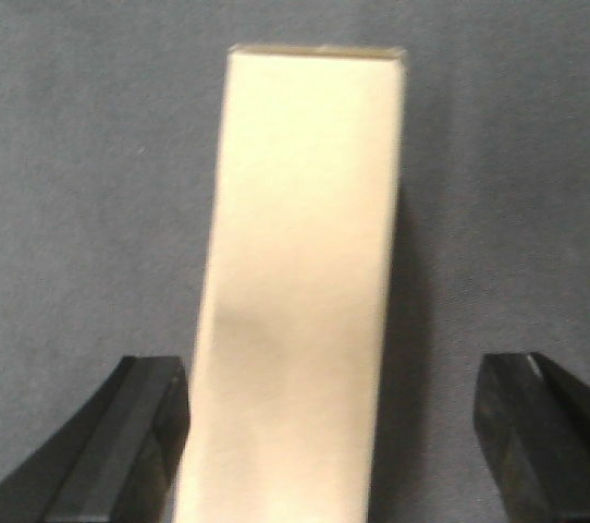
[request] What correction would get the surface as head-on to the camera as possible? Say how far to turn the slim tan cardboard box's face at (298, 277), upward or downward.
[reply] Turn it downward by 2°
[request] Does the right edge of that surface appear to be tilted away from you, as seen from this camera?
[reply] No
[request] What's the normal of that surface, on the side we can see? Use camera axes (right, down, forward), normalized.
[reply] [-0.18, -0.06, -0.98]
